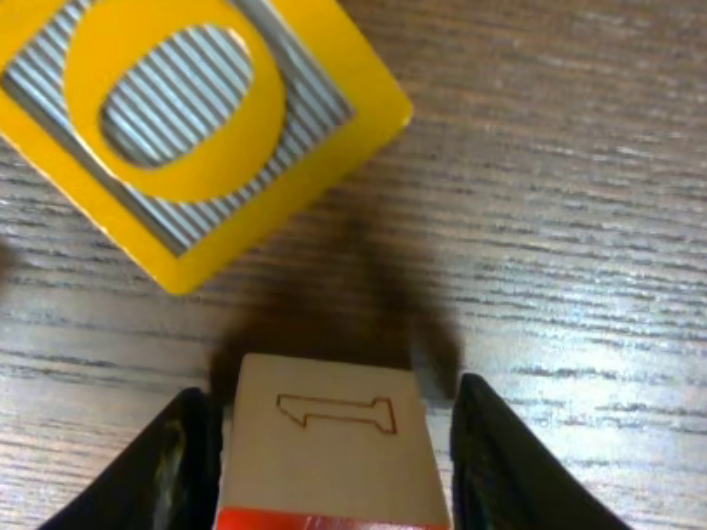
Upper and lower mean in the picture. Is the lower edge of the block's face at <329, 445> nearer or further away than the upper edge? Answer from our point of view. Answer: nearer
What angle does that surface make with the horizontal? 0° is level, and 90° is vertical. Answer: 88°
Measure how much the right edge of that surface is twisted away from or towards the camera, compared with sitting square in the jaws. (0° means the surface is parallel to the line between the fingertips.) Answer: away from the camera by 8°
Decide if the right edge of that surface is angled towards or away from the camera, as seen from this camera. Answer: away from the camera
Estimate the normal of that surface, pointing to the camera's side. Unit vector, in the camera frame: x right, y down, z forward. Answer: [0.17, -0.85, -0.49]
